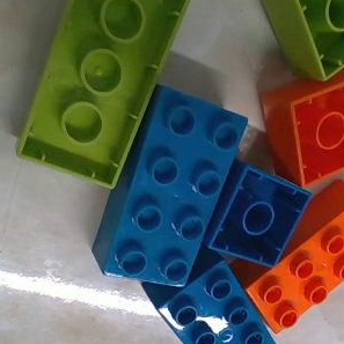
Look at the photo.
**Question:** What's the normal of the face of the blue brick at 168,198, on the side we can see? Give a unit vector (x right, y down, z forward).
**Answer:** [0.34, 0.25, -0.91]

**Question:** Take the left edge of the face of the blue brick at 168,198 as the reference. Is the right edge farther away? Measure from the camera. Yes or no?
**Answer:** yes

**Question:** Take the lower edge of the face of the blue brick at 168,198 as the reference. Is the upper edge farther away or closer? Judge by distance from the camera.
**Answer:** closer

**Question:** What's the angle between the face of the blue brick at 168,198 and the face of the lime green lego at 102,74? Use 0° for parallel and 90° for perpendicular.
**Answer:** 1°

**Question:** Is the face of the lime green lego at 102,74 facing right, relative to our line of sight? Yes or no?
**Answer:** yes

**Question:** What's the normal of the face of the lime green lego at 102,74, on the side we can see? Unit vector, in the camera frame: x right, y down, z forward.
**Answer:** [0.34, 0.26, -0.90]

